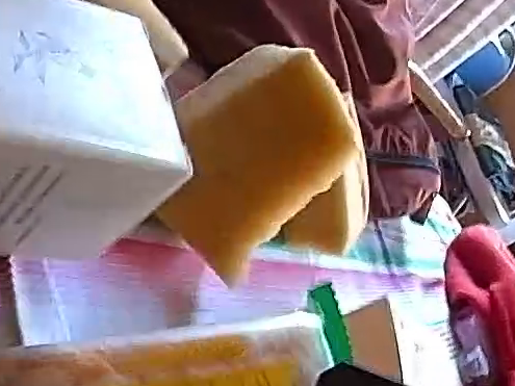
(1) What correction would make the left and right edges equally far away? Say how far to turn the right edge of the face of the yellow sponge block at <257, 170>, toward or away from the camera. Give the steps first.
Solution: Normal (right, down, forward): [-0.02, 0.31, -0.95]
Result: turn it away from the camera by 1 degree
